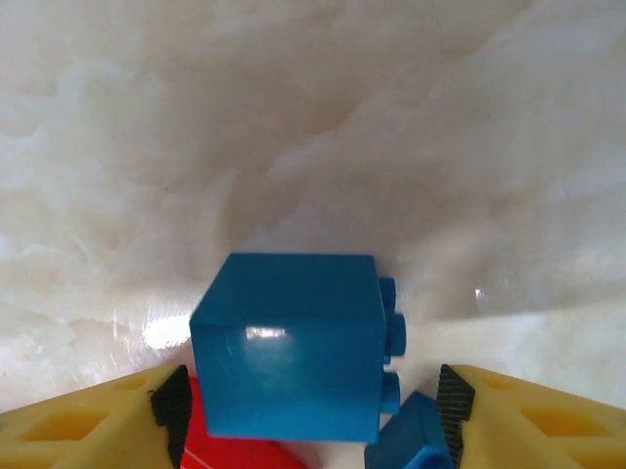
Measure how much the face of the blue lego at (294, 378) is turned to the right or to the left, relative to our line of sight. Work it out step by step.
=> Normal (right, down, forward): (-0.05, 0.34, -0.94)
Result: 7° to the left.
